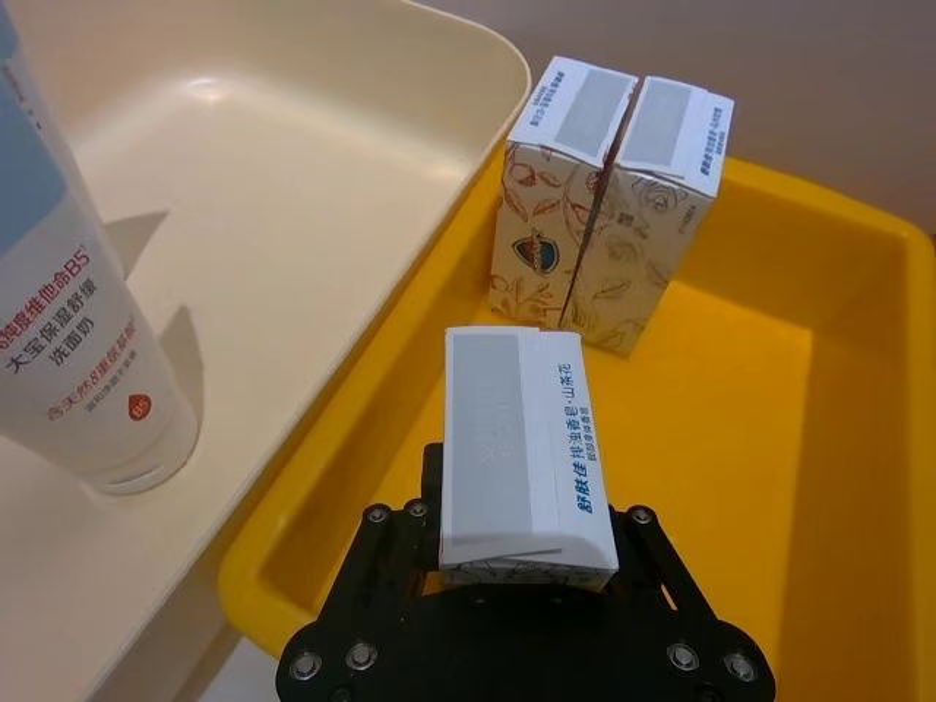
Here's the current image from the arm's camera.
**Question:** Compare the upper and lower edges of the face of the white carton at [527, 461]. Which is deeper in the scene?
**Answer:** upper

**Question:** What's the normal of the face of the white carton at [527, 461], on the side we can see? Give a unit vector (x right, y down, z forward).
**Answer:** (0.05, -0.65, -0.76)

